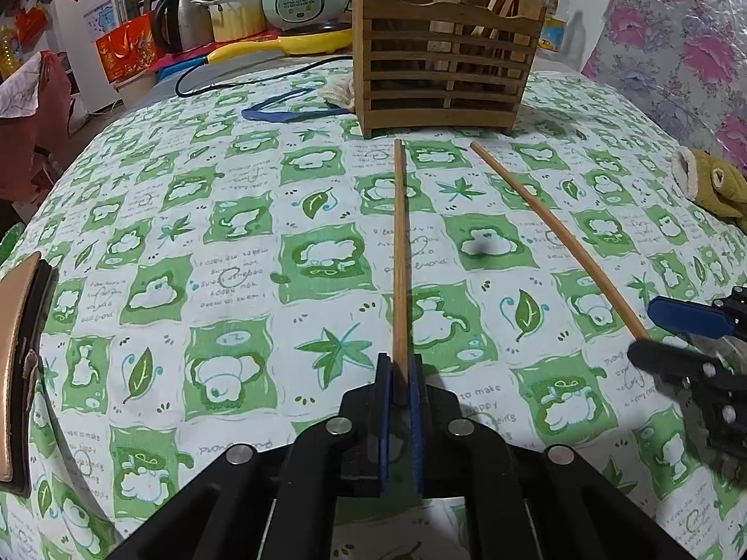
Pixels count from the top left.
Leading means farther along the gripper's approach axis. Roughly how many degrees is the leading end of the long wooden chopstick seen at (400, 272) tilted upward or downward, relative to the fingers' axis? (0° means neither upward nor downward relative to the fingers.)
39° upward
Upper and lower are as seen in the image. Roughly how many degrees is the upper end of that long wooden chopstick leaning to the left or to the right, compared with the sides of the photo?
0°
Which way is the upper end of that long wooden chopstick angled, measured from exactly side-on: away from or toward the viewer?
Away from the viewer
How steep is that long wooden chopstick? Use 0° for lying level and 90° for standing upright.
0°
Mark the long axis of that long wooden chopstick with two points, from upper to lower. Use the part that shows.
(399, 139) and (401, 406)
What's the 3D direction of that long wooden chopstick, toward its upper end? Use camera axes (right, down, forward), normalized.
[0.05, -0.80, 0.60]
